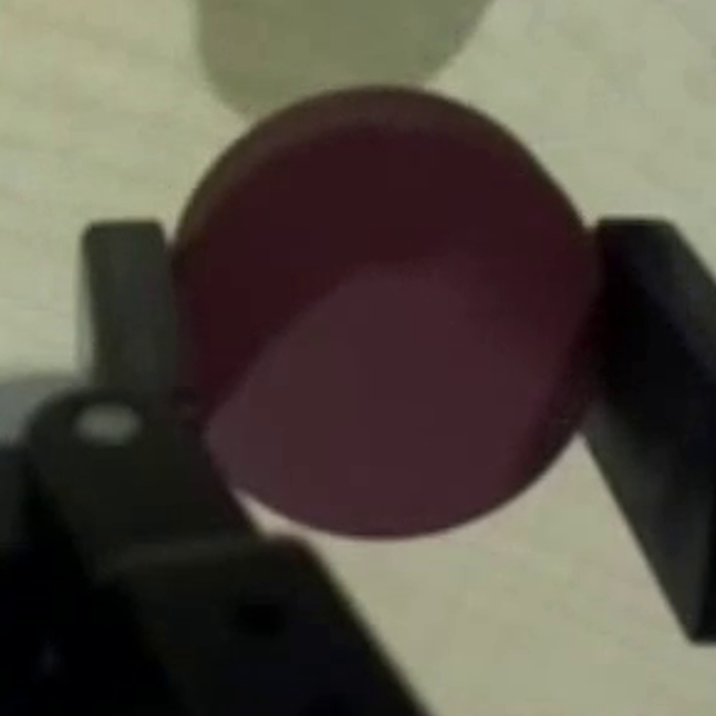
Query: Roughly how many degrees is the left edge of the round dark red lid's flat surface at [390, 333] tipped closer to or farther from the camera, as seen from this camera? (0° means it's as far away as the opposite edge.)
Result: 9° closer
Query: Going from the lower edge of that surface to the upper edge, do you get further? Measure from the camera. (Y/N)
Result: N
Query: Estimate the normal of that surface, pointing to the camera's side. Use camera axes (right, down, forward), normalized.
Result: x=0.13, y=0.23, z=-0.96
